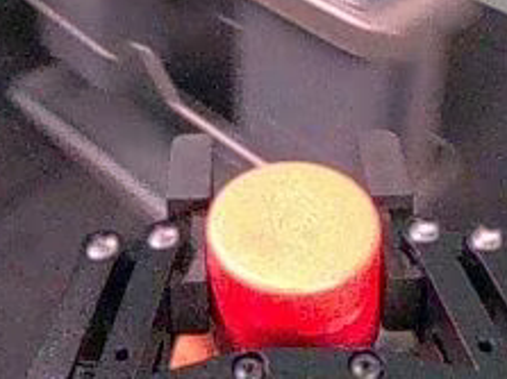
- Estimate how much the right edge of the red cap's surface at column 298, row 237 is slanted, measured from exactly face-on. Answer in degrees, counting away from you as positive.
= -3
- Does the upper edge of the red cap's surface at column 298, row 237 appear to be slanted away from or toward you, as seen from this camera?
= Away.
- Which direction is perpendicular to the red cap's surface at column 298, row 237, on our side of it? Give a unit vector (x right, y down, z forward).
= x=-0.06, y=-0.74, z=-0.67
